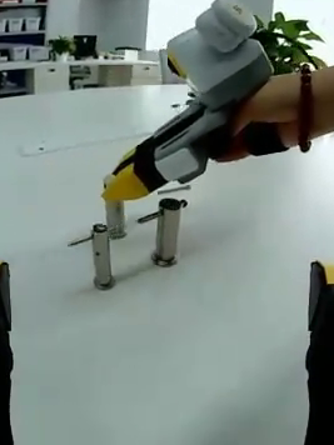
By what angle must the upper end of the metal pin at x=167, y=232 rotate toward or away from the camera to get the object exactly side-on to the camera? turn it 40 degrees away from the camera
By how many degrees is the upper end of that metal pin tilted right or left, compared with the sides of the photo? 7 degrees right
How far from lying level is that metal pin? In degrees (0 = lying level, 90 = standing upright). 89 degrees
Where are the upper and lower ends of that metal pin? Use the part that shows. x=171, y=198 and x=163, y=266
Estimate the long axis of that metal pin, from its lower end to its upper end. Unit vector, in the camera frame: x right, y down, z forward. x=0.09, y=-0.80, z=-0.60
